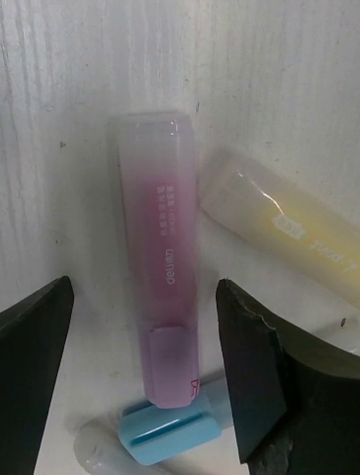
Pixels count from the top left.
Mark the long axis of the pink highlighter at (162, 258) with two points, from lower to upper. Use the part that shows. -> (172, 407) and (152, 113)
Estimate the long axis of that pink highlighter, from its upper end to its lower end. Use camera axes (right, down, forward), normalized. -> [0.04, 0.93, 0.37]
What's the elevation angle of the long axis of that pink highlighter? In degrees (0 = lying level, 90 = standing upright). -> 4 degrees
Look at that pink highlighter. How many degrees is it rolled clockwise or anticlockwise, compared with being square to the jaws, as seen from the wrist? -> Anticlockwise by 5 degrees
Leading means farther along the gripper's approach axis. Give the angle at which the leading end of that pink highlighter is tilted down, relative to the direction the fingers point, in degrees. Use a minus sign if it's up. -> -62
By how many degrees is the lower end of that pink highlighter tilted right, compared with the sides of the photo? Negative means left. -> 4
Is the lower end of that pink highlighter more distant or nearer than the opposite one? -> More distant
